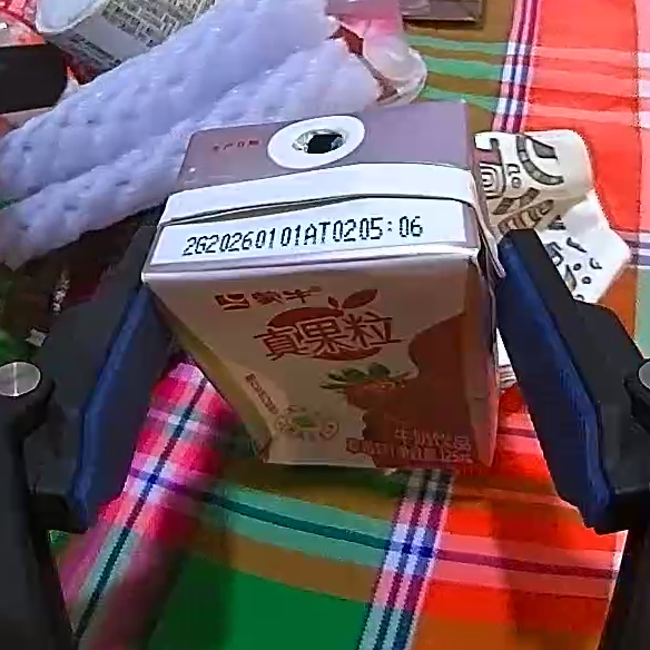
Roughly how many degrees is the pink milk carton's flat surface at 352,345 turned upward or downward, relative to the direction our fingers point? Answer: 19° down
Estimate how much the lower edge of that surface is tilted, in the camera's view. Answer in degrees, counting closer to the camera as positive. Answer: -56
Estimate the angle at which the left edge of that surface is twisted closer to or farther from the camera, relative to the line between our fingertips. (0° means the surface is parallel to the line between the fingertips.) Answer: 5° farther
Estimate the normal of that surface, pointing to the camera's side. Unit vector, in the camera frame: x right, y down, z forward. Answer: [-0.09, 0.81, -0.58]
